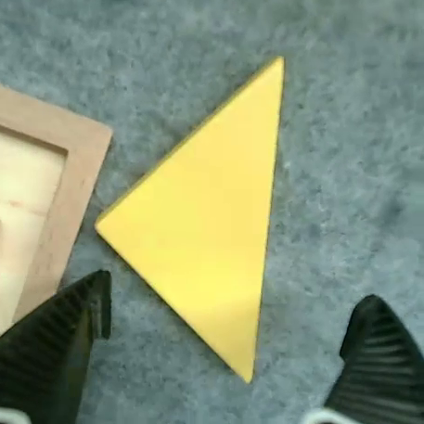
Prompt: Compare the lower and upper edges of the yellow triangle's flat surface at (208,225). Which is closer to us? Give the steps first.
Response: Normal (right, down, forward): (0.19, 0.22, -0.96)
Result: Upper.

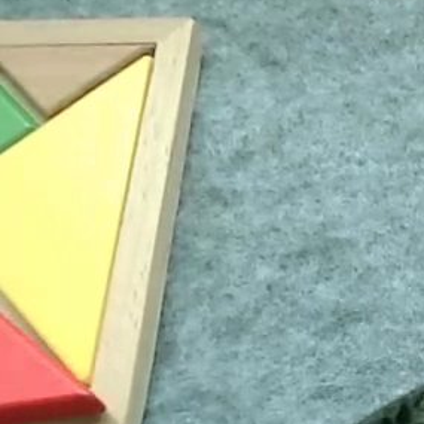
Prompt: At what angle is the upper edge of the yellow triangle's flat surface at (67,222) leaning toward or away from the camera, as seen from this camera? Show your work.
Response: Normal (right, down, forward): (-0.31, -0.48, -0.82)
Result: Away by 31°.

